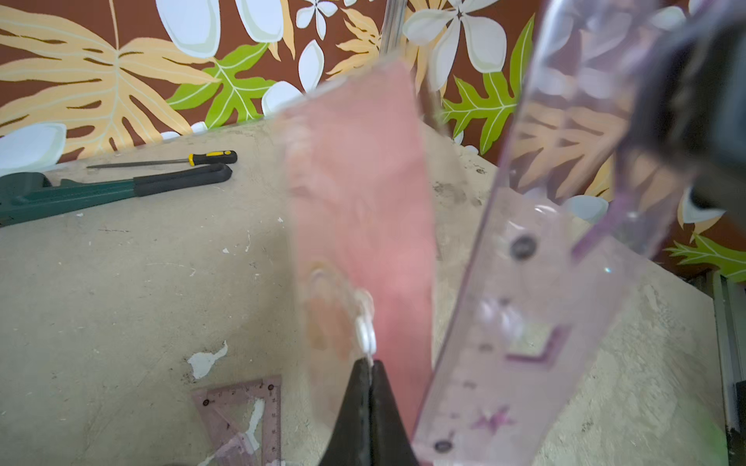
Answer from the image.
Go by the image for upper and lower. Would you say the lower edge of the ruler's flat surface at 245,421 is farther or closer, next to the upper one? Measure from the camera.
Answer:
closer
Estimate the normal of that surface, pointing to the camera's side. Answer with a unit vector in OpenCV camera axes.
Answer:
[0.18, -0.67, -0.72]
